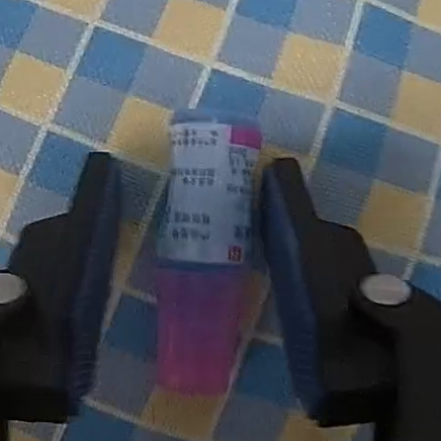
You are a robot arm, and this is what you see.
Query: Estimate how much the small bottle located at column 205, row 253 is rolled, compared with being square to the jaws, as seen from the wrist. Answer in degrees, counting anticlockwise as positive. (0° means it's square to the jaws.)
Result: -5
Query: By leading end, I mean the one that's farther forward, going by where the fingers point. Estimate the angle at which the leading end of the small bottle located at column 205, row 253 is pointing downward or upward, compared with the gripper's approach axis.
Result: Upward by 62 degrees.
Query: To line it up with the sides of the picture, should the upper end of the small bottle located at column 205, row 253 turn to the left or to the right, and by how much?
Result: Turn it to the left by 5 degrees.
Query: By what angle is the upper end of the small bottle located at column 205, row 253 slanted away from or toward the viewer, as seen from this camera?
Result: Toward the viewer by 9 degrees.
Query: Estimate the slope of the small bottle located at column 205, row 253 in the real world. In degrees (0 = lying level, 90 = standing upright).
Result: 9 degrees.
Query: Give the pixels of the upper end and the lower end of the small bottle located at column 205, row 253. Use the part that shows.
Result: column 215, row 111 and column 192, row 394
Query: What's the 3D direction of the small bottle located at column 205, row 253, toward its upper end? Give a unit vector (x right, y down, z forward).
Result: x=0.07, y=-0.99, z=-0.09
